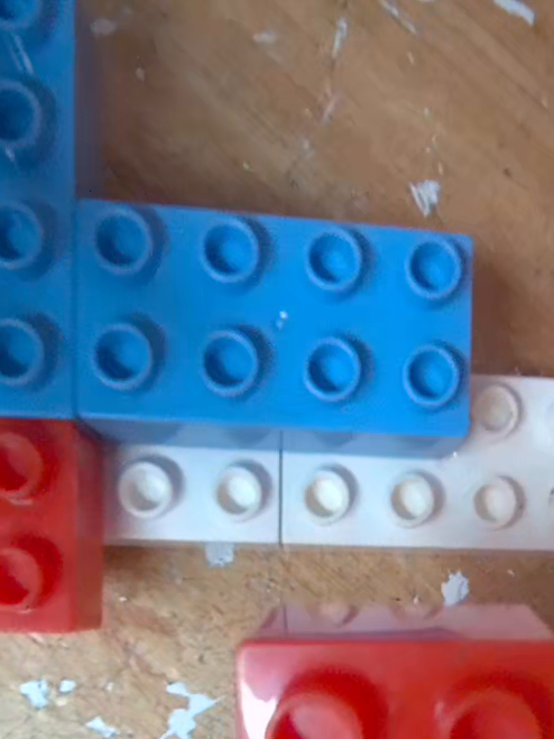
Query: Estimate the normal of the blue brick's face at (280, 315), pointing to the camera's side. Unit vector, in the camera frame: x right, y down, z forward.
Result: x=0.00, y=-0.26, z=-0.97
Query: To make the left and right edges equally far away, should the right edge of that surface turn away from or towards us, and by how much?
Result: turn it towards us by 1°
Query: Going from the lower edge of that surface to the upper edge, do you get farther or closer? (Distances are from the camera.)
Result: farther
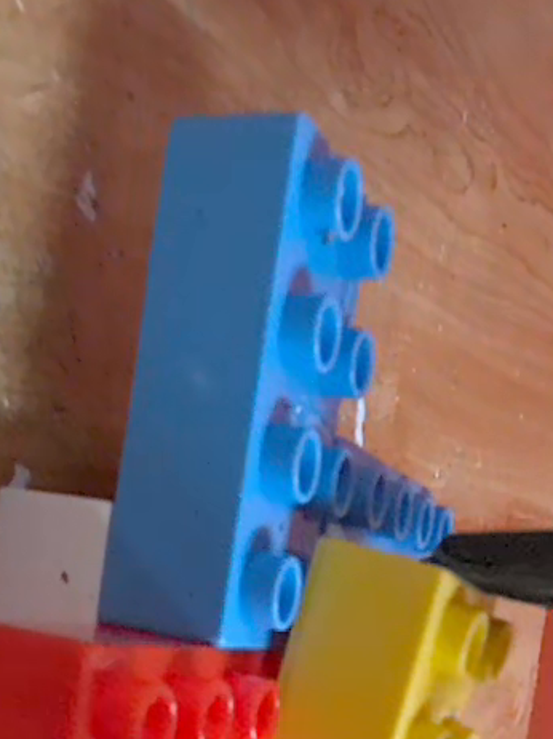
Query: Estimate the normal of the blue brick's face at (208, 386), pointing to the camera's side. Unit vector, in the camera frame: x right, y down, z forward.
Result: x=-0.35, y=-0.22, z=-0.91
